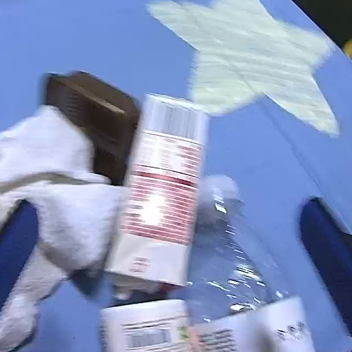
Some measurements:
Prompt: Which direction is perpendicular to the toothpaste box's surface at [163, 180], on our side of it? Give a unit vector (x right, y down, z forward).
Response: (0.19, -0.41, -0.89)

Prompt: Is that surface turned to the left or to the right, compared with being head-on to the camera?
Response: right

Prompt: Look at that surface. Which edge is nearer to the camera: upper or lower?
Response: lower

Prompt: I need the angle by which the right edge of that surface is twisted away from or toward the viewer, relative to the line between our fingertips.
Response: 8° away

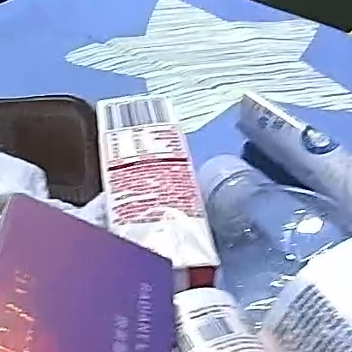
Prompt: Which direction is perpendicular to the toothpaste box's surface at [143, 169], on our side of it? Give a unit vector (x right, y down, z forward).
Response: (-0.02, -0.77, -0.64)

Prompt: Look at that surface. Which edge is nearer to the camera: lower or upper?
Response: lower

